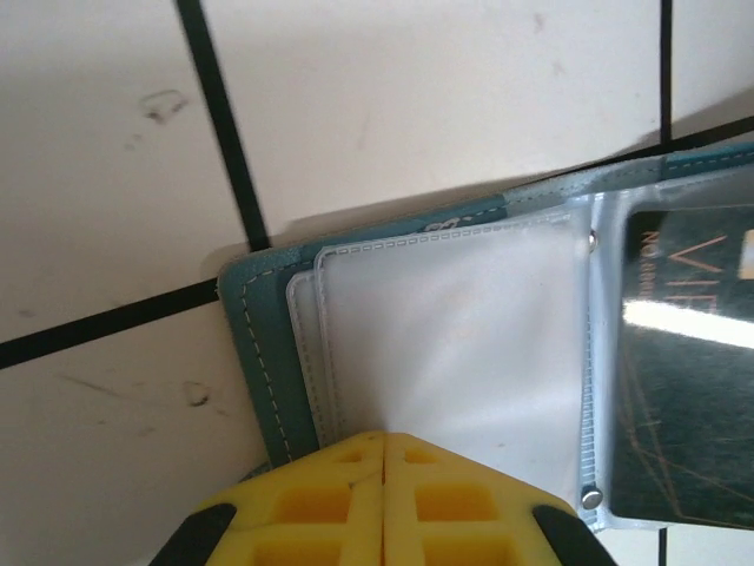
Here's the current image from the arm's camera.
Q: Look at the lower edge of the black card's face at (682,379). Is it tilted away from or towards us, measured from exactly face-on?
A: away
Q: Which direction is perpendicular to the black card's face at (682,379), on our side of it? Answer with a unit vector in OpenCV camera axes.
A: x=-0.13, y=0.28, z=-0.95
